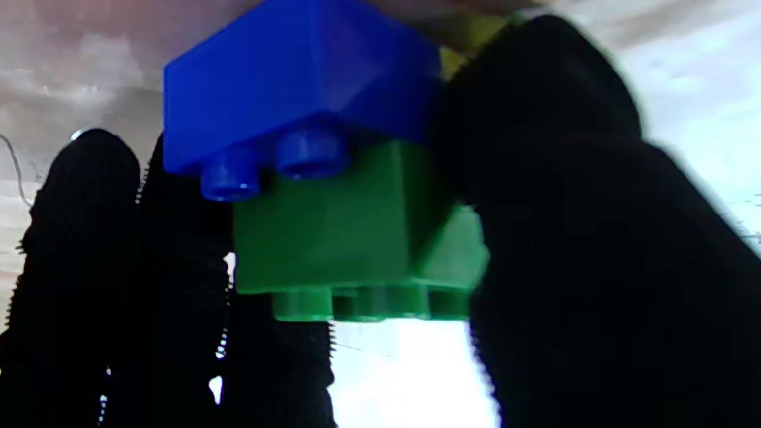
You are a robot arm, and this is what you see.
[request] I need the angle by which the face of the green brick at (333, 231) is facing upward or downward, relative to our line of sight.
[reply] upward by 8 degrees
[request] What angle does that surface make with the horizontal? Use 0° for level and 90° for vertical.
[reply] 88 degrees
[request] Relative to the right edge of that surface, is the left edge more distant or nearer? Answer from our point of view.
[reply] more distant
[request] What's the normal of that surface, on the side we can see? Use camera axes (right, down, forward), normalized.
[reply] x=-0.45, y=-0.14, z=-0.88
